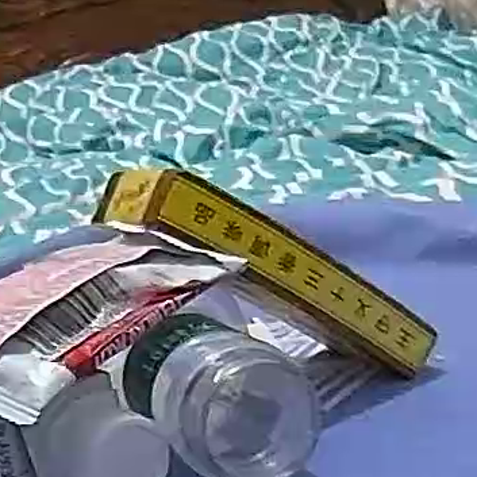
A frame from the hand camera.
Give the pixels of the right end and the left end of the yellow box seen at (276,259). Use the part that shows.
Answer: (425,364) and (118,167)
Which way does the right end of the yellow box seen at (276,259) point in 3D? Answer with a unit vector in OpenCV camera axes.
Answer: x=0.76, y=0.49, z=0.42
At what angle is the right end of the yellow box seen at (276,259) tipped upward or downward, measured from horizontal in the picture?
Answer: Downward by 33°.
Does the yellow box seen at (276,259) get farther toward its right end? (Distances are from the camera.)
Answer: Yes.
